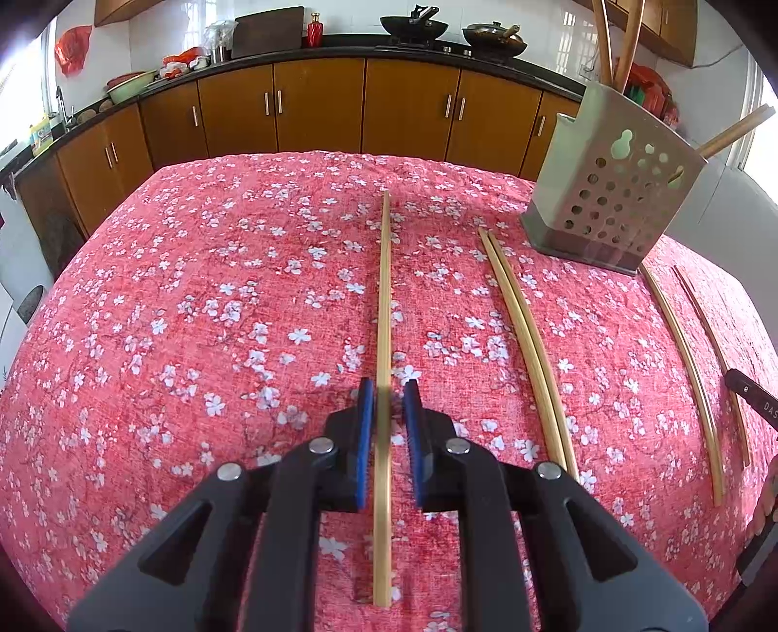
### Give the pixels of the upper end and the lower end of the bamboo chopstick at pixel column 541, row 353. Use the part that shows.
column 489, row 231 and column 575, row 480

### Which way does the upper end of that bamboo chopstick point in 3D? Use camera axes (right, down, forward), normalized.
[-0.05, -0.78, 0.62]

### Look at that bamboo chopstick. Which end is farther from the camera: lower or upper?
Upper.

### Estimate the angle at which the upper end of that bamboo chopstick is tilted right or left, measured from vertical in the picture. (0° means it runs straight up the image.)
19 degrees left.

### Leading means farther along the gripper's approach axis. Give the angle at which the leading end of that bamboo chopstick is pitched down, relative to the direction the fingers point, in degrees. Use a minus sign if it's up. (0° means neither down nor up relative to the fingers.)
-36

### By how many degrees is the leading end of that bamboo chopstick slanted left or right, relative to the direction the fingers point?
3 degrees left.

